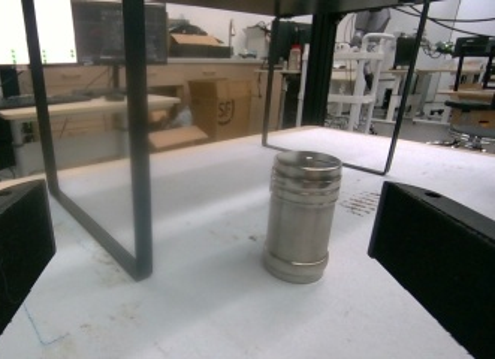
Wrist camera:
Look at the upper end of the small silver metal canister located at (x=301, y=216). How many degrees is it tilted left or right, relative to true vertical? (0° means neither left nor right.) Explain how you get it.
Ends: upper (x=307, y=152); lower (x=293, y=282)
Axis, lower to upper (right, down, forward): [0.04, -0.94, -0.34]
Up: [0.07, -0.94, -0.34]
Result: Left by 2 deg
